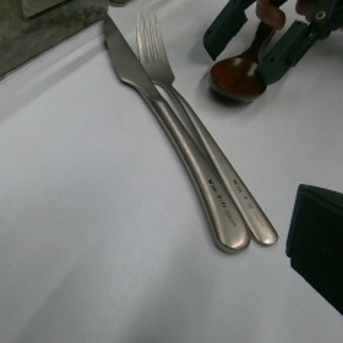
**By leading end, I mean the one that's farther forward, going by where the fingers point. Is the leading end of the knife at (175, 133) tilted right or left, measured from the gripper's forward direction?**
left

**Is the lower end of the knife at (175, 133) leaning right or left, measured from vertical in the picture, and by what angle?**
right by 34°

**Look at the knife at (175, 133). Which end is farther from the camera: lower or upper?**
the upper end

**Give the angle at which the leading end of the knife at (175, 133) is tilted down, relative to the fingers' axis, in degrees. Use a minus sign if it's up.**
-34

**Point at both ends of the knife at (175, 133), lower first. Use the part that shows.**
(250, 246) and (99, 21)

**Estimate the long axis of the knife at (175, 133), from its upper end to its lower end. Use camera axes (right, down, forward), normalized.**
(0.43, 0.74, -0.51)

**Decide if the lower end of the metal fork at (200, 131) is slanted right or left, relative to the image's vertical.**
right

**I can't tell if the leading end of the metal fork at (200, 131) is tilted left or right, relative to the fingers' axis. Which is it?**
left

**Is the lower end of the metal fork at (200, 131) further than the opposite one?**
no

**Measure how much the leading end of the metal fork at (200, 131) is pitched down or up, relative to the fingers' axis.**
up by 34°

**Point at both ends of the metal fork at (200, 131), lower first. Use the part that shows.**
(272, 243) and (129, 22)

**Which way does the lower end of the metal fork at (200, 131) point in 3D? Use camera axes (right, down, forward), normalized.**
(0.38, 0.75, -0.54)

